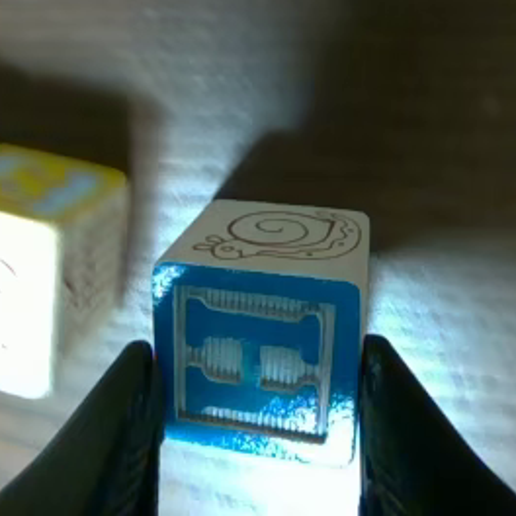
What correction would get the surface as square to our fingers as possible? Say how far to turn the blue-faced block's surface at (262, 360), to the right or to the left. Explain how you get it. Normal (right, down, forward): x=-0.15, y=0.28, z=-0.95
Fingers: x=-0.01, y=-0.55, z=0.84
Result: turn it 9 deg to the right
